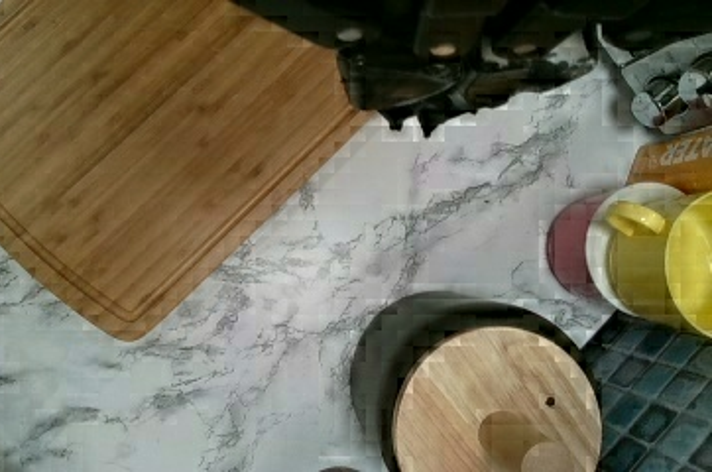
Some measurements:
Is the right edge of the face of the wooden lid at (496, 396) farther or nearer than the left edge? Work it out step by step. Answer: Normal (right, down, forward): [0.19, -0.02, -0.98]
Result: Farther
